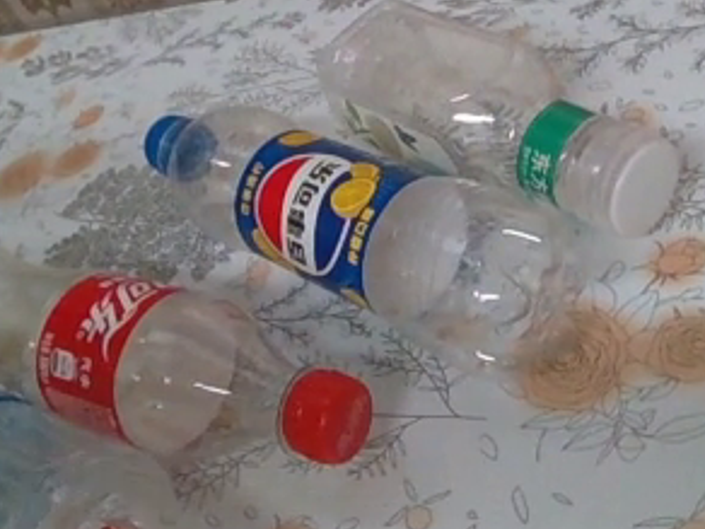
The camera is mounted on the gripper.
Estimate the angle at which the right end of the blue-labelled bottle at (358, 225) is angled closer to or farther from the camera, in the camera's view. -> 44° closer.
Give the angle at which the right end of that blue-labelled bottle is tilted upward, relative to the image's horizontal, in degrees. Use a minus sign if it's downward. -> -25
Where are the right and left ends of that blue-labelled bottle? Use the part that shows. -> (566, 321) and (150, 130)
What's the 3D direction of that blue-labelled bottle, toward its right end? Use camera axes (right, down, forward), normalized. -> x=0.68, y=0.34, z=-0.65
